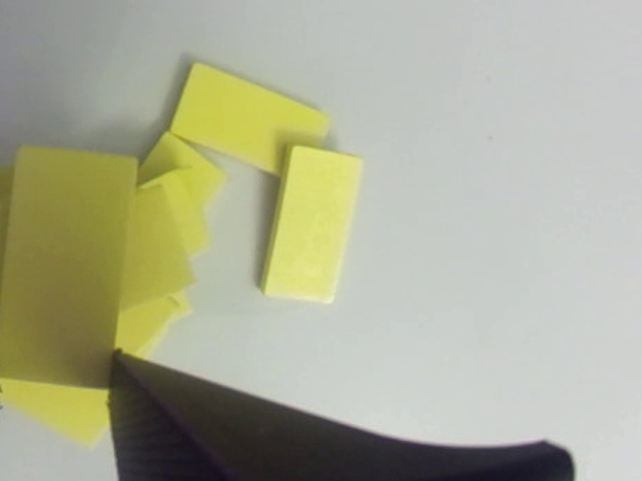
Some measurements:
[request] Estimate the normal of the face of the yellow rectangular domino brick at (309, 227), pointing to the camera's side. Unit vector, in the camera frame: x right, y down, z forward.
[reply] (0.33, 0.17, -0.93)
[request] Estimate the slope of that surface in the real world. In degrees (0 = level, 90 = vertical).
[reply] 6 deg
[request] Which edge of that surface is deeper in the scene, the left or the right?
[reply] Right
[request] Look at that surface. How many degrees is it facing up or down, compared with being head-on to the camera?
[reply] 9 deg down
